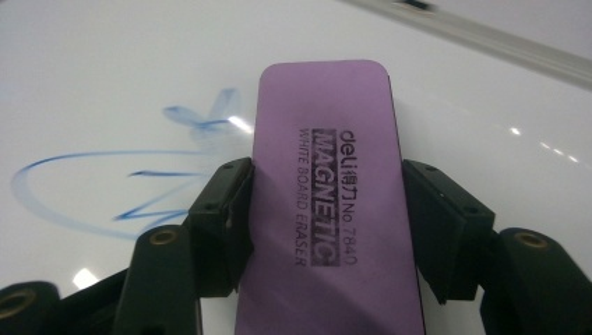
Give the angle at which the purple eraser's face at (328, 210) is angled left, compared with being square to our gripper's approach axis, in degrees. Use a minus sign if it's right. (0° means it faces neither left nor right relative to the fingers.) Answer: 7
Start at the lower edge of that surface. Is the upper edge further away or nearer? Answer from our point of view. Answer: Further away.
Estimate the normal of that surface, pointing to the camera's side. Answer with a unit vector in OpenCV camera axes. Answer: [-0.08, -0.38, -0.92]
